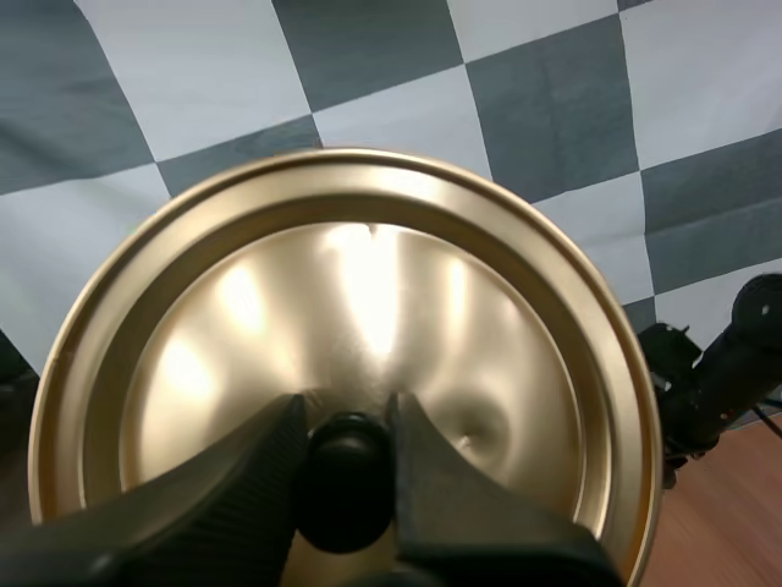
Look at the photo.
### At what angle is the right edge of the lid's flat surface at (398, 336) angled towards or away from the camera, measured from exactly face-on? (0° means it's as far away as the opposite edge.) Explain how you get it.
Normal (right, down, forward): [-0.04, -0.05, -1.00]
Result: towards by 1°

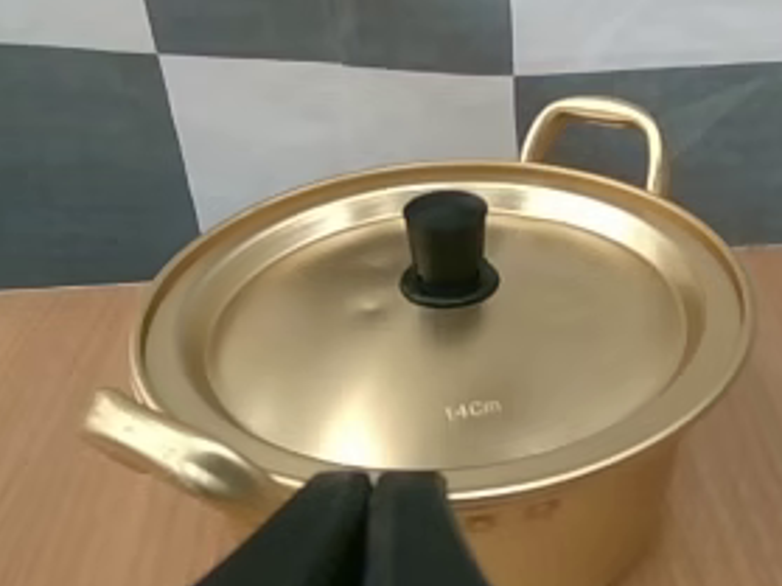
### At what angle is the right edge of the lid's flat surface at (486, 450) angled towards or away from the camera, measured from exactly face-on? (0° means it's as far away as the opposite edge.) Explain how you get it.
Normal (right, down, forward): [-0.11, -0.86, -0.50]
Result: towards by 7°

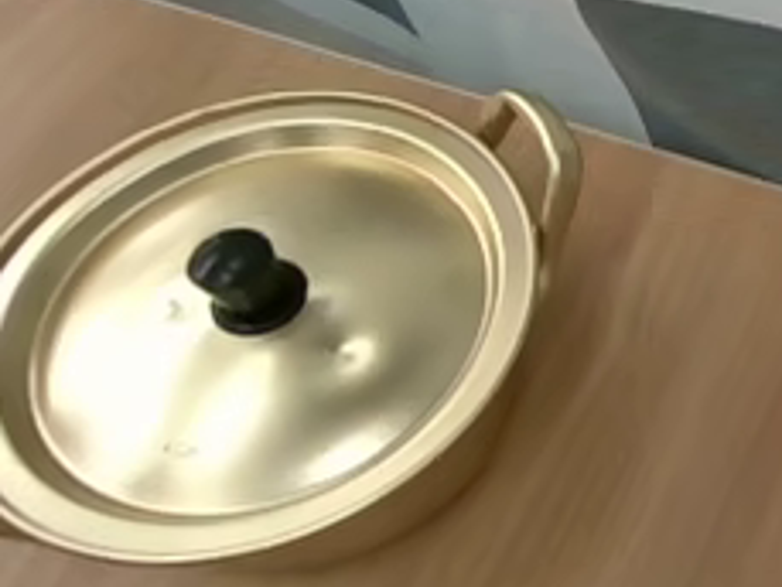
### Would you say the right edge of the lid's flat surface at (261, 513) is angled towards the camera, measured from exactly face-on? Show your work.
Normal (right, down, forward): [-0.34, -0.50, -0.79]
Result: yes

